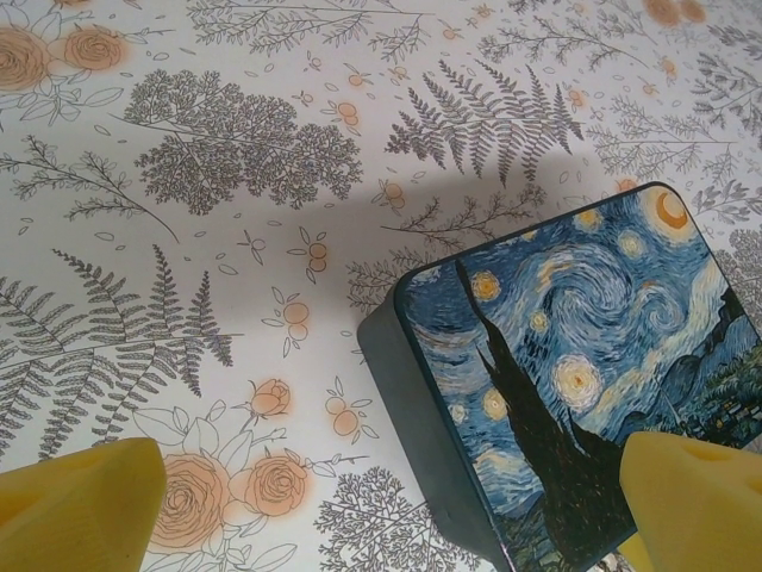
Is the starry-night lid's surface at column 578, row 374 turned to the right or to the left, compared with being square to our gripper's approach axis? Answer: to the right
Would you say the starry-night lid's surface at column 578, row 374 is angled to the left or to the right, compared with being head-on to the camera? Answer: to the right
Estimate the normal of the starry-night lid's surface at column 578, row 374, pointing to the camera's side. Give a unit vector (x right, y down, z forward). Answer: [0.27, -0.28, -0.92]
